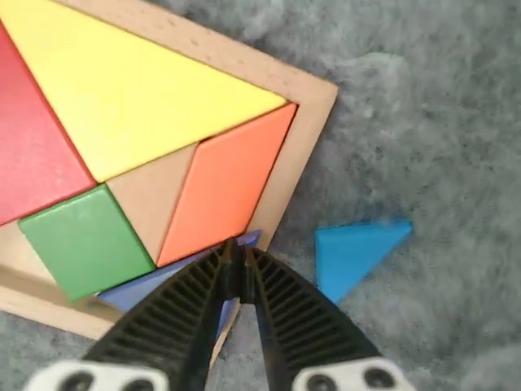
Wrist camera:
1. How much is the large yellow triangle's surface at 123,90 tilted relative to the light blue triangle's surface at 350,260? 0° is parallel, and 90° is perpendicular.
1°
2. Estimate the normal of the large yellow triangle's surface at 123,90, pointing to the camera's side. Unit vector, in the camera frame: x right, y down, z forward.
x=-0.01, y=0.27, z=-0.96
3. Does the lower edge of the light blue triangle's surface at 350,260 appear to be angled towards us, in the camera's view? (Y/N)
N
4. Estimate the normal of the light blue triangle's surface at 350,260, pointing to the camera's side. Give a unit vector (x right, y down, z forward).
x=-0.01, y=0.25, z=-0.97
